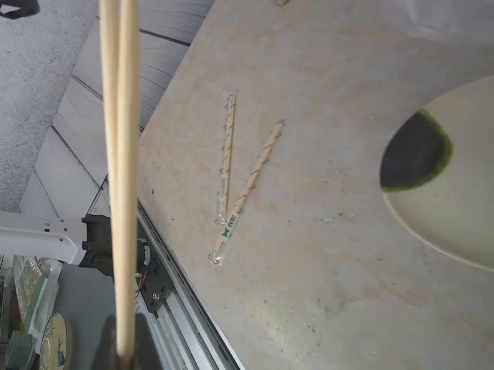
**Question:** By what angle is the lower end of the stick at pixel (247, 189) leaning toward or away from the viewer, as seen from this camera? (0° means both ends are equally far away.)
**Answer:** toward the viewer by 1 degree

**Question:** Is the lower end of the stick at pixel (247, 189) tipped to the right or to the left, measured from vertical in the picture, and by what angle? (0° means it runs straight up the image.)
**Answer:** to the left by 26 degrees

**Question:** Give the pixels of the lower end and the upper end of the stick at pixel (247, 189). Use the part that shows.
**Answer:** (216, 253) and (280, 120)

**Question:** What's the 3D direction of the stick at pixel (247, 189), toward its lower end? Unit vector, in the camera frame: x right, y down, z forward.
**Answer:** (-0.43, 0.90, -0.03)

